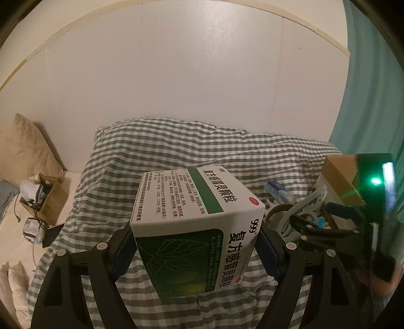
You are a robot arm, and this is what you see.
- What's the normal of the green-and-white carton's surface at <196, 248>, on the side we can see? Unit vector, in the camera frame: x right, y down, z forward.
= x=0.22, y=0.28, z=-0.93
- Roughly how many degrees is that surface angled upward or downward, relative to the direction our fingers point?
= 4 degrees downward.
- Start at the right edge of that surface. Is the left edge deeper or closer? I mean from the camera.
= Closer.
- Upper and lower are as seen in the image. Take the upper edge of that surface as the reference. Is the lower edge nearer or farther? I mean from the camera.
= Farther.
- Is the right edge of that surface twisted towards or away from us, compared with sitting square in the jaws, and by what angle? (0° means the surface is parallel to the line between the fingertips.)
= 11 degrees away from us.
